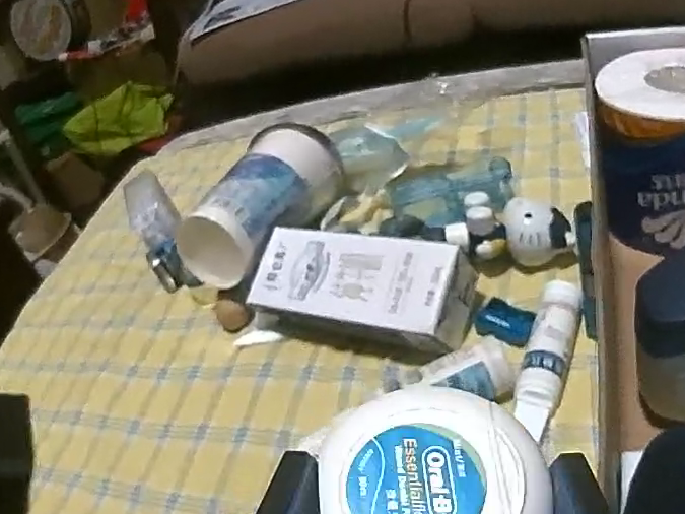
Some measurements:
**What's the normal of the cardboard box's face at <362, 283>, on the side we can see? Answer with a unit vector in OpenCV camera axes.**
(-0.49, -0.44, -0.75)

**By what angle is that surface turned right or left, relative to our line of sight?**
Left by 31 degrees.

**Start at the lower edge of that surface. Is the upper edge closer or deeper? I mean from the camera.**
Deeper.

